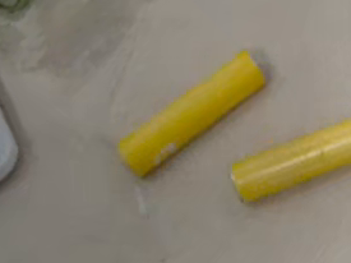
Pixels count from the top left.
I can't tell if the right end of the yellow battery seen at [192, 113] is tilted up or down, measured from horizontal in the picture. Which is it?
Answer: Up.
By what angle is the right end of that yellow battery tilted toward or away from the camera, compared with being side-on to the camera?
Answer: Toward by 2°.
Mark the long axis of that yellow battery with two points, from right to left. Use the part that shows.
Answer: [258, 64] and [126, 164]
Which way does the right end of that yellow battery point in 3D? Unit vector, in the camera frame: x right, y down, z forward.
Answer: x=0.80, y=-0.60, z=-0.05
